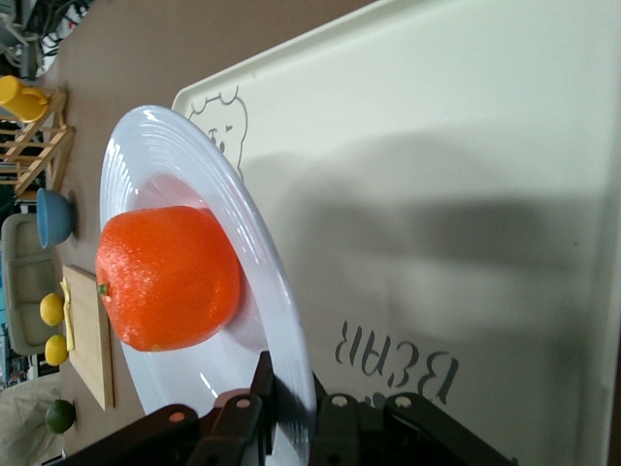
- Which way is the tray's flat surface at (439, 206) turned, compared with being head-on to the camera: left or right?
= Left.
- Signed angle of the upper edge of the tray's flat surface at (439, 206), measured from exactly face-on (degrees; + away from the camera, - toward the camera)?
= 0
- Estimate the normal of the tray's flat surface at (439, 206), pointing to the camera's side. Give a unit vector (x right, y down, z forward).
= x=-0.74, y=0.05, z=-0.67
